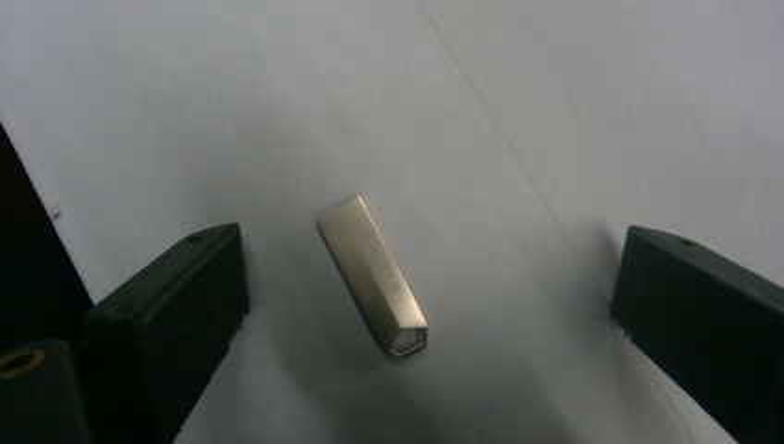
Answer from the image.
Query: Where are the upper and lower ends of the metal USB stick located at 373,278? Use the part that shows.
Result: 336,205 and 412,354
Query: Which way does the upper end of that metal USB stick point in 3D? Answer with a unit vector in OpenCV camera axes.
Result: [-0.47, -0.87, 0.14]
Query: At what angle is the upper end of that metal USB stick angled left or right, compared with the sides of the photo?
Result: 27° left
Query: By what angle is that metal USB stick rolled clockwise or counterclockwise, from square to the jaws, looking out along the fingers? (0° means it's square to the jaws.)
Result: 31° counterclockwise
